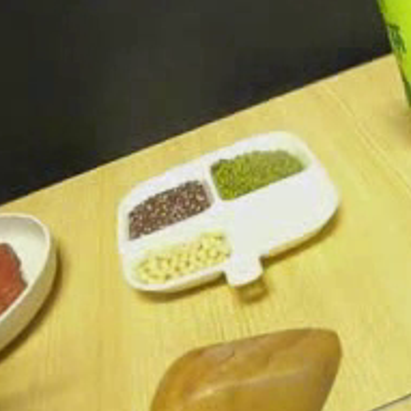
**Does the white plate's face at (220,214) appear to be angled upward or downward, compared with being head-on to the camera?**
upward

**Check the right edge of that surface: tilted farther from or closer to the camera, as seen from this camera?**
closer to the camera

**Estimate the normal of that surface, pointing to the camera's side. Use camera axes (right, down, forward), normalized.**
(-0.39, -0.78, -0.50)

